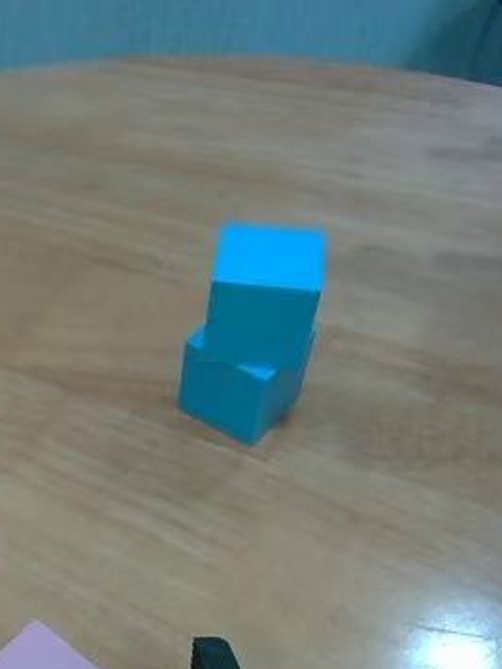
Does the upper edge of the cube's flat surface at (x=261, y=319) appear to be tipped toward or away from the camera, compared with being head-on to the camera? toward
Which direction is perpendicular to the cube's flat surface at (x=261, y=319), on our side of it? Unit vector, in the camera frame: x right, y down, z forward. [-0.09, 0.63, -0.78]
